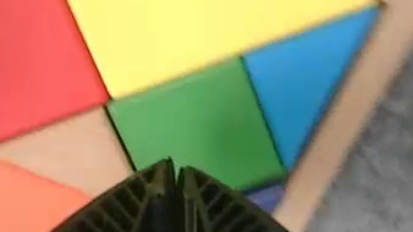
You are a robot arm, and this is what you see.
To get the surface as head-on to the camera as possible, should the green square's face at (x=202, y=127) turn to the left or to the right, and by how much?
Turn it 3 deg left
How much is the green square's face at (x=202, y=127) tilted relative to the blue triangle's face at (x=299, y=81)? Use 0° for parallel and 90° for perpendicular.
2 deg
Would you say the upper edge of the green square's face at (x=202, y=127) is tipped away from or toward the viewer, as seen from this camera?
Toward
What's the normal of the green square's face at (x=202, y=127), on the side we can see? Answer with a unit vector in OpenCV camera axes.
[0.05, 0.34, -0.94]
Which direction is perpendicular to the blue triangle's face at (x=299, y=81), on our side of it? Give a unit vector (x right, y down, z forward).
[0.02, 0.35, -0.94]
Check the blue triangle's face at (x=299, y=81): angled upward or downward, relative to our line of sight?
Down
